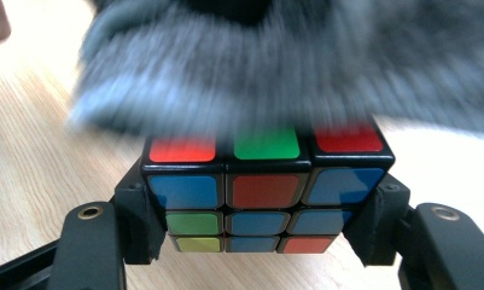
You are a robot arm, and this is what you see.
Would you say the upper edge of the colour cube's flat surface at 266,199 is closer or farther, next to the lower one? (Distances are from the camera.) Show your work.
Normal (right, down, forward): x=0.07, y=0.72, z=-0.69
Result: Closer.
